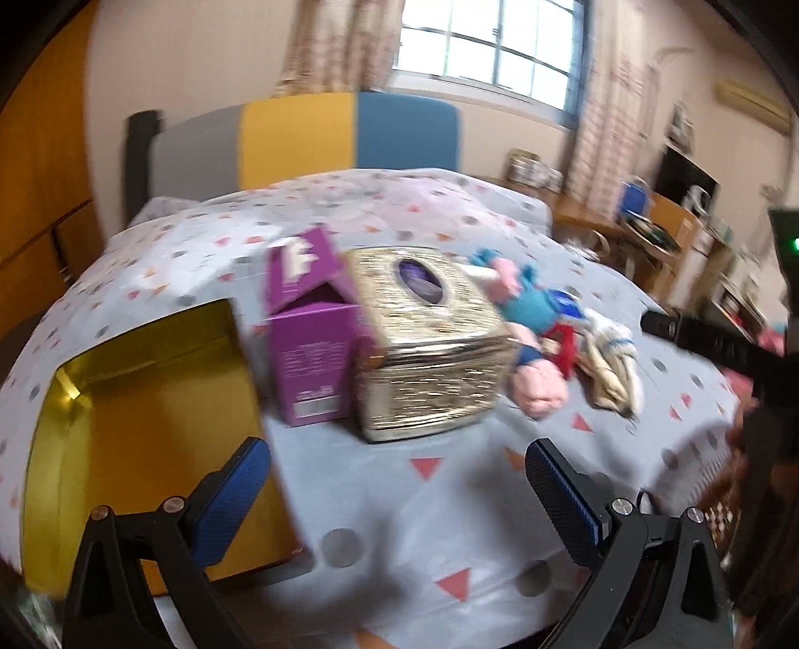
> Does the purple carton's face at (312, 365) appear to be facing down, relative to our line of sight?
Yes
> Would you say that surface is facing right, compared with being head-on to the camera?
Yes
